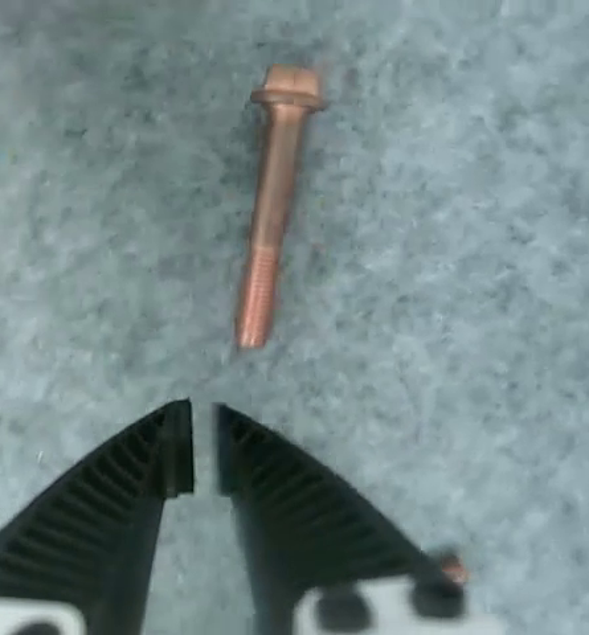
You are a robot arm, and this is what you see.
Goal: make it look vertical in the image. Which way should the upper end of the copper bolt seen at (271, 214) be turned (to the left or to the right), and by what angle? turn it to the left by 9 deg
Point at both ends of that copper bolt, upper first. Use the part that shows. (294, 66) and (250, 348)
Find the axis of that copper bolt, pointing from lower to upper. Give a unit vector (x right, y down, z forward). [0.17, -0.96, -0.24]
